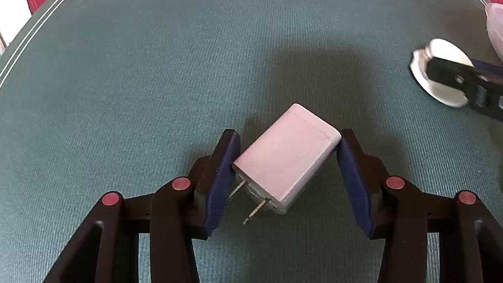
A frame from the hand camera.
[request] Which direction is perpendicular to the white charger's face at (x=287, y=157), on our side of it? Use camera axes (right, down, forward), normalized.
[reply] [-0.07, -0.39, -0.92]
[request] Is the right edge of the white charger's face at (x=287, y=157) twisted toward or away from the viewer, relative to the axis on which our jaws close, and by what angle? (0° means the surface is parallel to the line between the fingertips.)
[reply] 3° away
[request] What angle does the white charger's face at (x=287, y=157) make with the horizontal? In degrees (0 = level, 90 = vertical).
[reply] 6°
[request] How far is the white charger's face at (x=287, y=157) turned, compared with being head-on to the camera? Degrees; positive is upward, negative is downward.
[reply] 19
